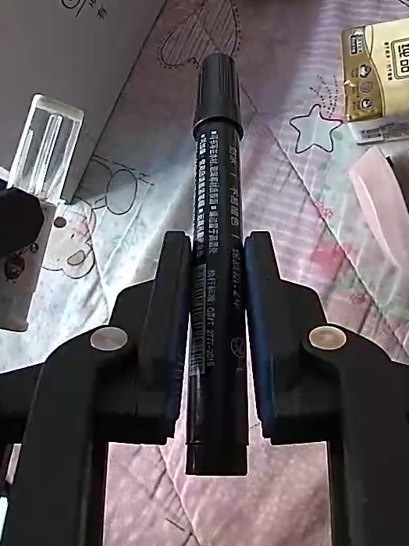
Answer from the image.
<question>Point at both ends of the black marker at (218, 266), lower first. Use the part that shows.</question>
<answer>(216, 476) and (219, 52)</answer>
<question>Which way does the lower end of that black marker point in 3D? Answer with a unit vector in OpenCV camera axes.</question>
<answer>(-0.02, 0.91, -0.41)</answer>
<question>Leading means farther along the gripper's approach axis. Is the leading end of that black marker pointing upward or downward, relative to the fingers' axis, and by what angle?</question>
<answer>33 deg upward</answer>
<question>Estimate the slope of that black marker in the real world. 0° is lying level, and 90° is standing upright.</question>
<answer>10 deg</answer>
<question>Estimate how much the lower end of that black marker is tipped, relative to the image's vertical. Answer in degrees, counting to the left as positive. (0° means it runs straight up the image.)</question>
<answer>0</answer>
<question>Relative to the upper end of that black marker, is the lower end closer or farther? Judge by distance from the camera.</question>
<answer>Closer</answer>
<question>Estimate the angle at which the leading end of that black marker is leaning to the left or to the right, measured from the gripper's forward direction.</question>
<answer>1 deg to the right</answer>
